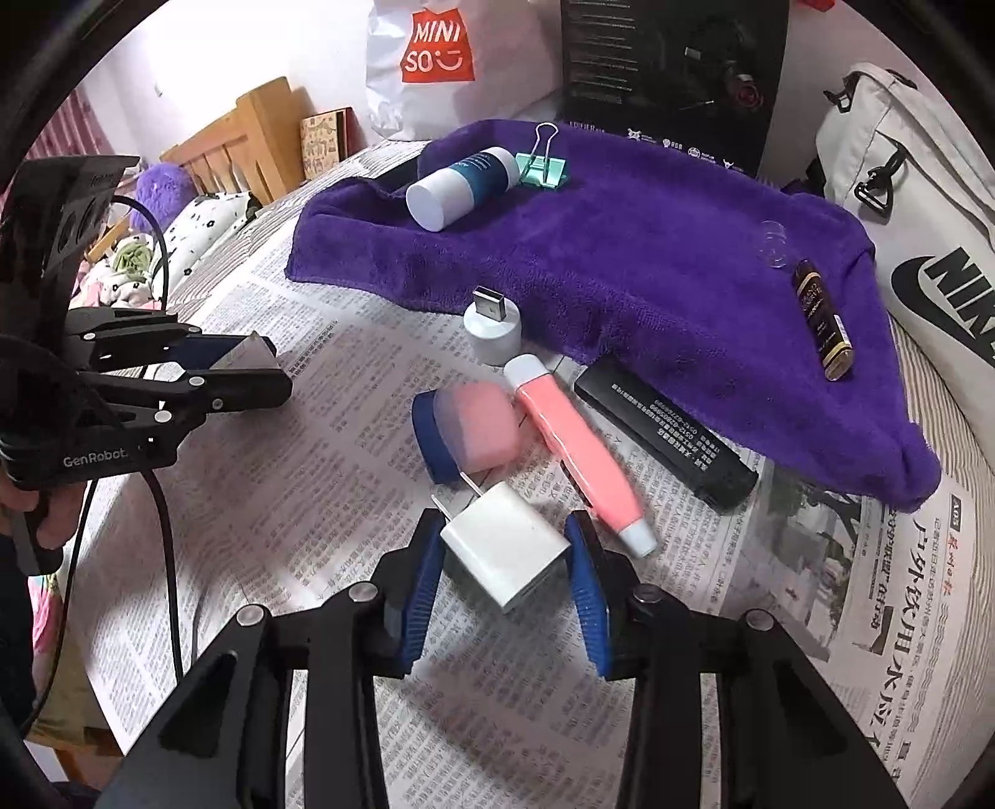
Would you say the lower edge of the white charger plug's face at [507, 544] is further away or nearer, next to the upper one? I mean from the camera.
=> nearer
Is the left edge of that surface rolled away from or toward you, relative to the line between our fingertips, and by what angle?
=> away by 3 degrees
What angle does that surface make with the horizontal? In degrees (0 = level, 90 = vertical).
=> 0 degrees
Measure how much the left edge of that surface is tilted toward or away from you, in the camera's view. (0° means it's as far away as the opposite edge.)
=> away by 3 degrees
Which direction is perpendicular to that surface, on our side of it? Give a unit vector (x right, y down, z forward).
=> (-0.07, -0.57, -0.82)
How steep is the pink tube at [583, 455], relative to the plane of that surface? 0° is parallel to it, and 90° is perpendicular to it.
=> 3 degrees
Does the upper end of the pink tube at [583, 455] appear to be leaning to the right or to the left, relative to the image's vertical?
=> left
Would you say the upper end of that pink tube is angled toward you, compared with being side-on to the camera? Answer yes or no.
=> no
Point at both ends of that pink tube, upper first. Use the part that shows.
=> [515, 357] and [648, 554]
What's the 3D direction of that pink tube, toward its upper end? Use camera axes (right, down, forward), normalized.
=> (-0.46, -0.74, 0.49)
